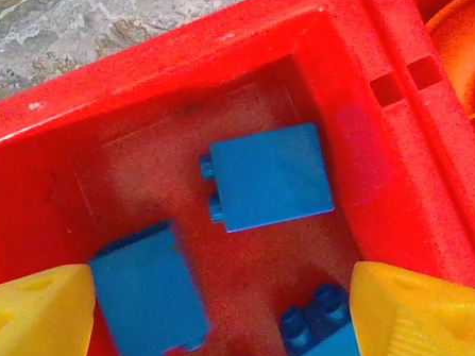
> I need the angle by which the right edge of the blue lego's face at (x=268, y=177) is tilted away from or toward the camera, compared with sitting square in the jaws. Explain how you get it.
Normal (right, down, forward): [0.03, 0.06, -1.00]
Line between the fingertips: [1.00, -0.01, 0.04]
Result: 1° toward
